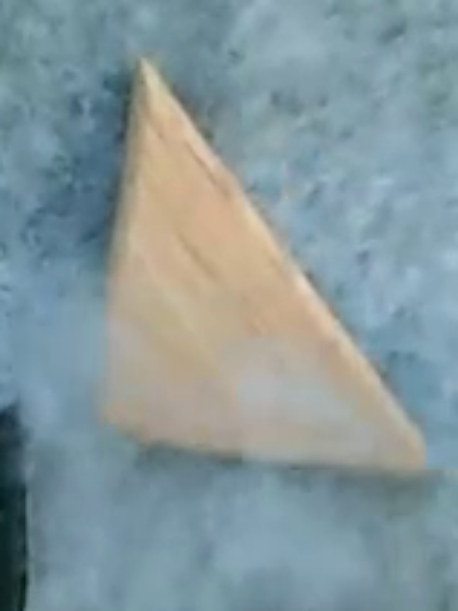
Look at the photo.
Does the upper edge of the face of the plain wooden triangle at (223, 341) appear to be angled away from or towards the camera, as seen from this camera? towards
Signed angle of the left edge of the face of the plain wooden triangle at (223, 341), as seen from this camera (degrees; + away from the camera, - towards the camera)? -7
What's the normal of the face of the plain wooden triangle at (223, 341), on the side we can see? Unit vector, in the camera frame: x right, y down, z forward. [0.12, 0.18, -0.98]
